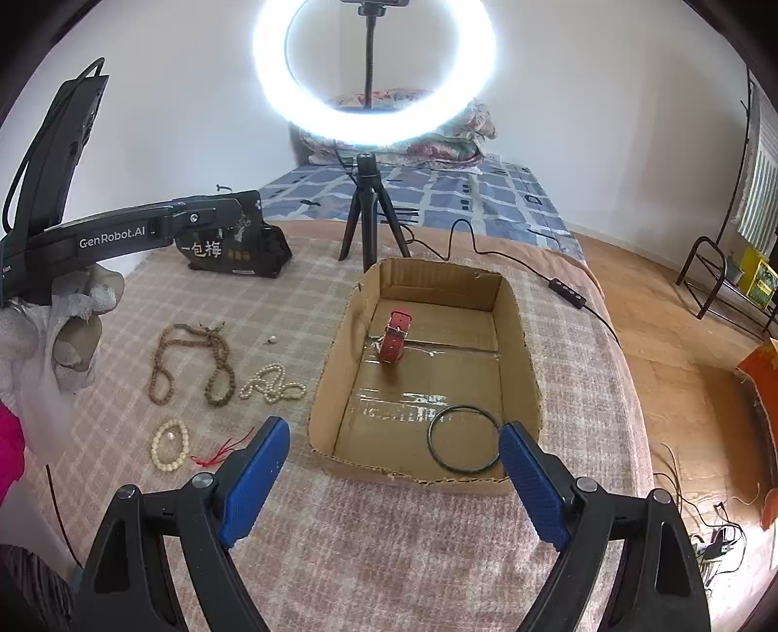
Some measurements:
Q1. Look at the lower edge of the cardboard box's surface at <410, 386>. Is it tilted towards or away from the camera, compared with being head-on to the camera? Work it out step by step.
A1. Normal (right, down, forward): [0.00, -0.76, -0.65]
Result: Towards

